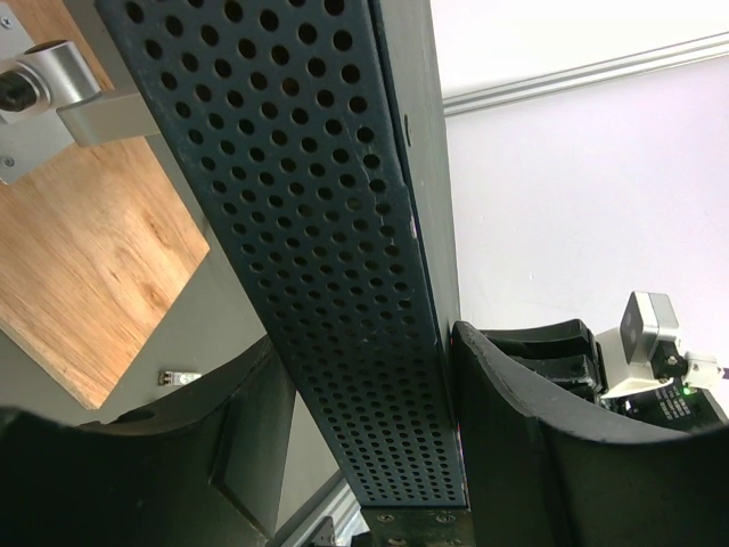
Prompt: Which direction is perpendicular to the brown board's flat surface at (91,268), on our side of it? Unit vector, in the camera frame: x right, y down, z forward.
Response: [0.95, -0.13, -0.29]

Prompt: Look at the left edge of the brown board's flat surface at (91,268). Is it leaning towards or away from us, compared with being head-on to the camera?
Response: Towards us.

